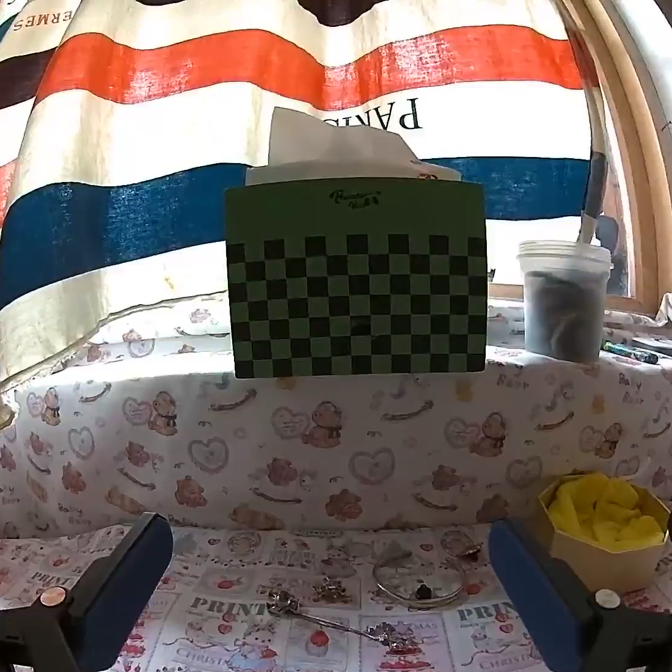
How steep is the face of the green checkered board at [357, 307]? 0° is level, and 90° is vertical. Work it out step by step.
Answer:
Normal (right, down, forward): [-0.02, 0.16, -0.99]
Up: [-0.01, -1.00, -0.09]
Result: 86 degrees
